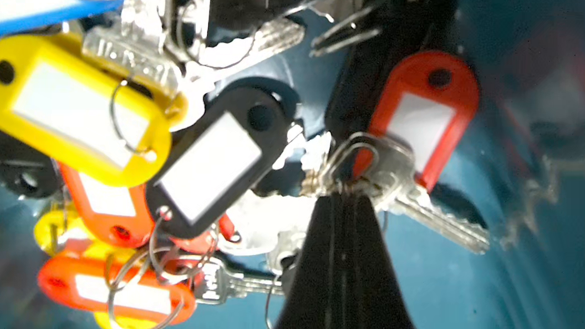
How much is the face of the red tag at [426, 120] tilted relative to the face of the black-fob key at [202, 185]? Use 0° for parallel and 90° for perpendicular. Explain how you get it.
Normal (right, down, forward): (-0.18, 0.65, -0.73)
Other normal: (-0.17, 0.63, -0.75)
Result: 2 deg.
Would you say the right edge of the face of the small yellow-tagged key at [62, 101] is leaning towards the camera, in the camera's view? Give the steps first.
Normal (right, down, forward): (-0.08, 0.46, -0.88)
Result: Yes.
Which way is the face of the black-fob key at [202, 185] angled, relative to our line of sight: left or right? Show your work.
Normal (right, down, forward): (-0.17, 0.63, -0.75)
Result: Left.
